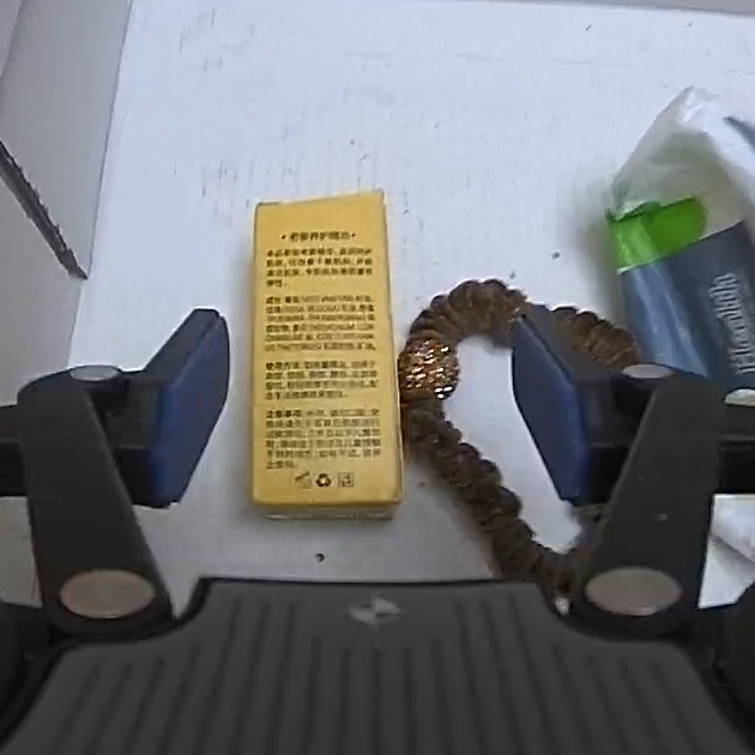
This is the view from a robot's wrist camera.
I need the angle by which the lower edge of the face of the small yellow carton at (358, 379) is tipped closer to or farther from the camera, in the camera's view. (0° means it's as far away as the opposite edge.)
Closer by 14 deg
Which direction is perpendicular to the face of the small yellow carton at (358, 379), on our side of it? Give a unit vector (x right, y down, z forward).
x=0.04, y=-0.25, z=-0.97
